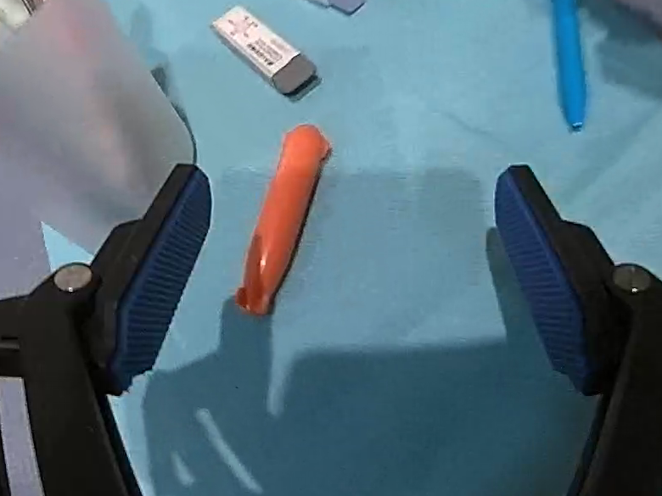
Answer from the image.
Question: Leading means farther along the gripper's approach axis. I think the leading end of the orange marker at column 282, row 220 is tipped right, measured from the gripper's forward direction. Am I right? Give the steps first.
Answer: Ends: upper column 315, row 126; lower column 249, row 314
Axis, lower to upper (right, down, forward): (0.27, -0.93, 0.26)
Fingers: (0.04, -0.62, 0.79)
Result: yep

